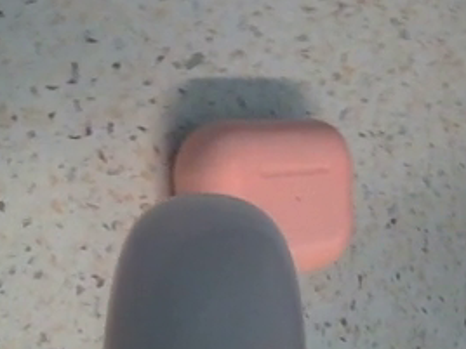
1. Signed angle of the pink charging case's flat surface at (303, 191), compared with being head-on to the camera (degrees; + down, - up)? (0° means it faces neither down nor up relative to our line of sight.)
3
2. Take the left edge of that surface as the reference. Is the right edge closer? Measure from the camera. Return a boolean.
false
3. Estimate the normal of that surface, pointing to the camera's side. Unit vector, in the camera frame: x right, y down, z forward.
x=0.65, y=0.02, z=-0.76
